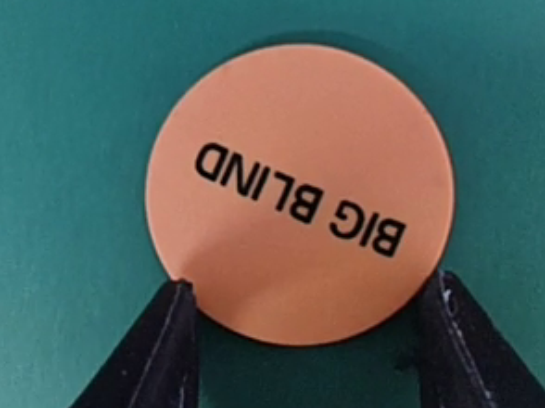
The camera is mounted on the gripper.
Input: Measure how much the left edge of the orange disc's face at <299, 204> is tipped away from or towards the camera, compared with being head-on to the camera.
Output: away by 4 deg
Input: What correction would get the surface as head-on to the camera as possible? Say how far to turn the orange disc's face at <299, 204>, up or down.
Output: turn it up by 6 deg
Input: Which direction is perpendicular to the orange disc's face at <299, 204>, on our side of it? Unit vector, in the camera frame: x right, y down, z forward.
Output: (-0.11, 0.09, -0.99)
